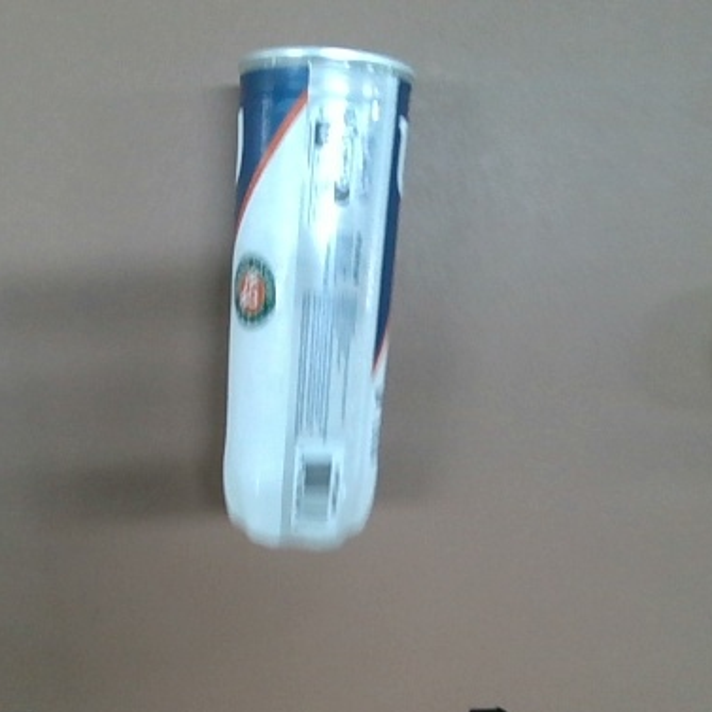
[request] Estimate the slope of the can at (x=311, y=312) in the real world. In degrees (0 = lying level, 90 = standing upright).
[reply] 1°.
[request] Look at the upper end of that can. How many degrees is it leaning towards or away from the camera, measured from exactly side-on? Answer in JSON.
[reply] {"direction": "towards", "degrees": 5}
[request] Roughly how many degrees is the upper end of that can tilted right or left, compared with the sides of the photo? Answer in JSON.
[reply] {"direction": "right", "degrees": 3}
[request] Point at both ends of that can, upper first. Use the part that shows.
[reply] (x=323, y=47) and (x=301, y=548)
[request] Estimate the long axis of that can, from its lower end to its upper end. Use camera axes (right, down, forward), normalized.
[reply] (0.06, -0.99, -0.14)
